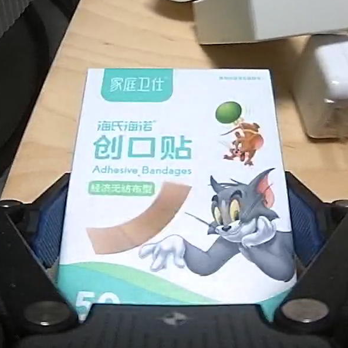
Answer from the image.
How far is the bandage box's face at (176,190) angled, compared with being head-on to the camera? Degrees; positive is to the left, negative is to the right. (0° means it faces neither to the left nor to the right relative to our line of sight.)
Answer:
0
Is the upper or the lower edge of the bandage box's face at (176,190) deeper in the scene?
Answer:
The upper edge
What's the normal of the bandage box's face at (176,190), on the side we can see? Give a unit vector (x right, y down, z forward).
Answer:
[0.00, -0.49, -0.87]
